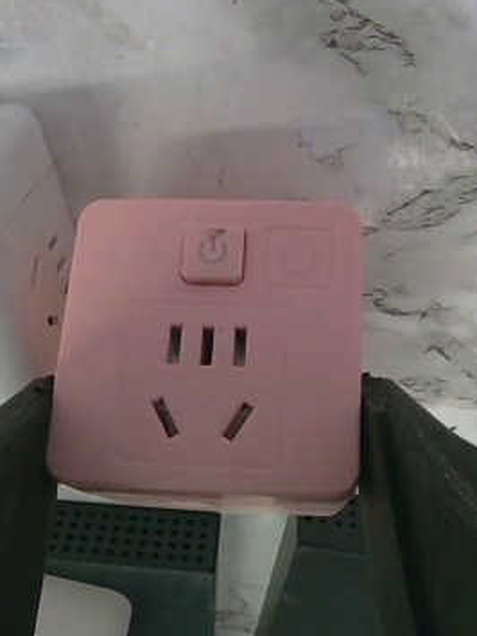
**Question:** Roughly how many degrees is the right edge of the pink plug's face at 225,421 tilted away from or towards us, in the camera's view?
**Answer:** Towards by 4 deg.

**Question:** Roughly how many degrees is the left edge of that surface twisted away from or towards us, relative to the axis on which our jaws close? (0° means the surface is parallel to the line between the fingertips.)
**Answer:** Away by 1 deg.

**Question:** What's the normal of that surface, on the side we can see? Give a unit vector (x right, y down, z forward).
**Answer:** [-0.05, -0.23, -0.97]

